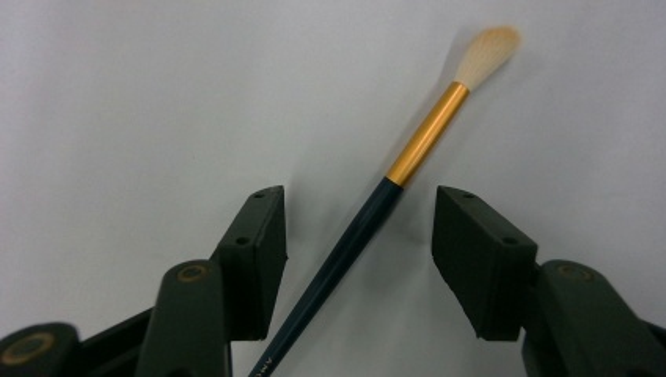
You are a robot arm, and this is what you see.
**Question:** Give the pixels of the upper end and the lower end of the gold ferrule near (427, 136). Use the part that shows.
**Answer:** (463, 85) and (393, 182)

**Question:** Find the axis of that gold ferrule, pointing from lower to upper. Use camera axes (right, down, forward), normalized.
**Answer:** (0.57, -0.81, -0.10)

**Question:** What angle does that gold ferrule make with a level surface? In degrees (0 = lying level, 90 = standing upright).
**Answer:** 2 degrees

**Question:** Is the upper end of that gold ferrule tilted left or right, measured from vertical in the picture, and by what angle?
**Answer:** 36 degrees right

